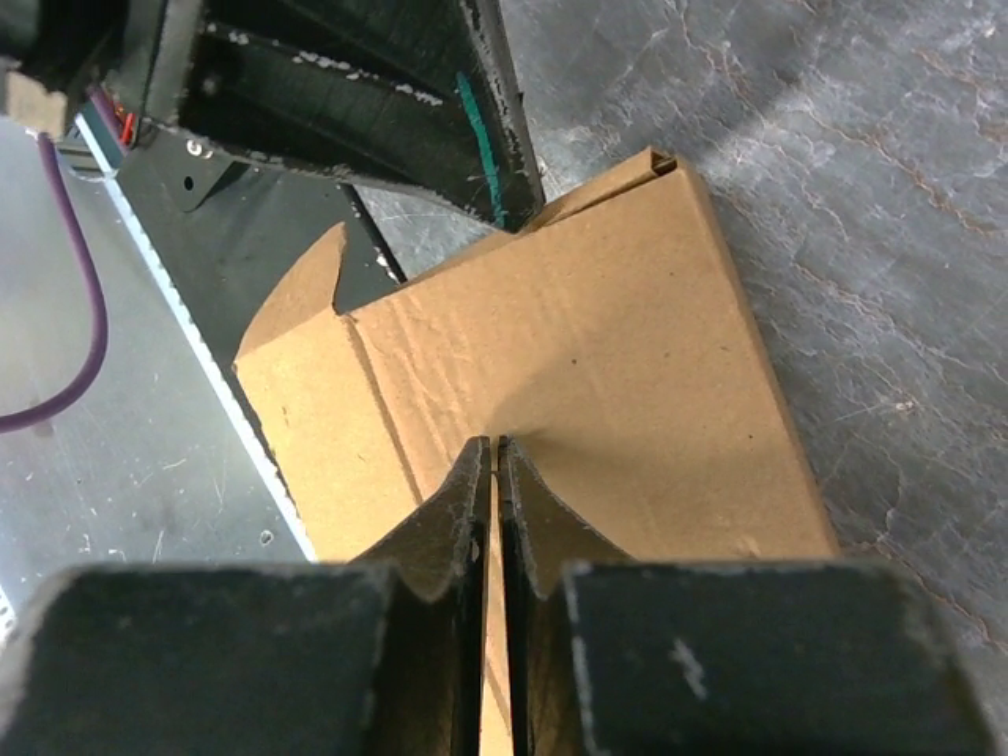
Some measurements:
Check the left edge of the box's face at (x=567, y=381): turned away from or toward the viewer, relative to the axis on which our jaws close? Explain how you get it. Normal (right, down, forward): [-0.22, 0.11, -0.97]
Line between the fingertips: [1.00, -0.01, 0.01]
Result: Away.
